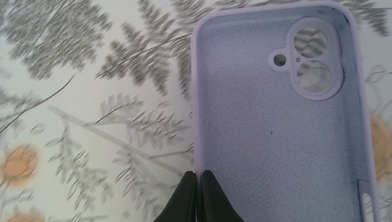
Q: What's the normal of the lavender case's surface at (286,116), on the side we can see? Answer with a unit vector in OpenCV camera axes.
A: (-0.07, -0.11, -0.99)
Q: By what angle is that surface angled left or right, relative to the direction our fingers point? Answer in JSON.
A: {"direction": "left", "degrees": 2}
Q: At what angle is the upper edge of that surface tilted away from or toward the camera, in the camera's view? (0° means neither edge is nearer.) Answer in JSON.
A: {"direction": "away", "degrees": 5}
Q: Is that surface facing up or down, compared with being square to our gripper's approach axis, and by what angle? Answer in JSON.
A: {"direction": "up", "degrees": 31}
